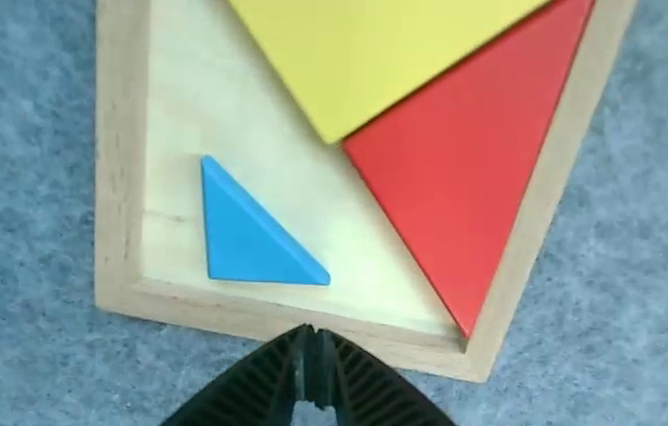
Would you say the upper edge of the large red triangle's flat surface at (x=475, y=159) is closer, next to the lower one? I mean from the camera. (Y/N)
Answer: Y
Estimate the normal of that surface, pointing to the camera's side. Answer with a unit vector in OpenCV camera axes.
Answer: (-0.03, 0.31, -0.95)
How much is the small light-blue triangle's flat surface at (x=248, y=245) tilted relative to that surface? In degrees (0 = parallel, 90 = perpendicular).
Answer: 1 degree
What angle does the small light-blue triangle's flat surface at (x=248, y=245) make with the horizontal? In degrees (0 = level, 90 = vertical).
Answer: 0 degrees
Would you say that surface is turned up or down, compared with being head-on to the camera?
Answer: down
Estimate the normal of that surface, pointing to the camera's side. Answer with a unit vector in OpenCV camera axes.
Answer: (-0.06, 0.30, -0.95)
